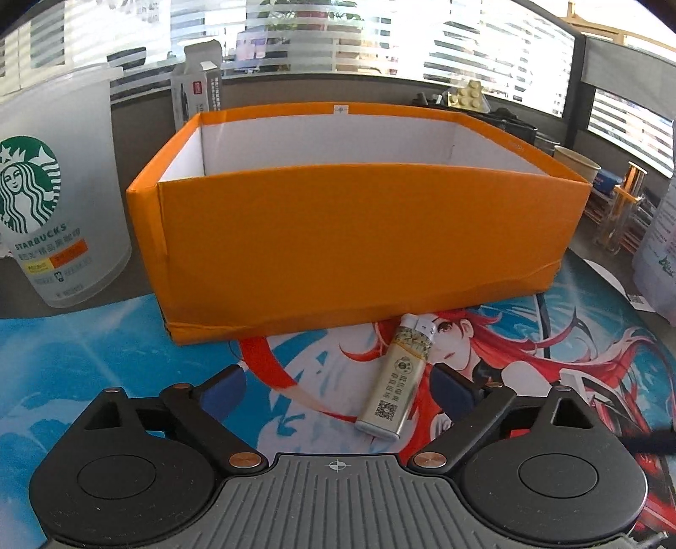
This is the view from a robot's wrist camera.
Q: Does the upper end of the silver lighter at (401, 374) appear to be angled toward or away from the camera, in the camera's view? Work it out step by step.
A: Ends: upper (422, 310); lower (377, 437)
Axis, lower to upper (right, down, forward): [0.40, -0.58, 0.71]
Result: away
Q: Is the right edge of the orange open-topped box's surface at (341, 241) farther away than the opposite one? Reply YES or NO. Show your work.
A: Normal (right, down, forward): [0.21, 0.61, -0.77]
Result: YES
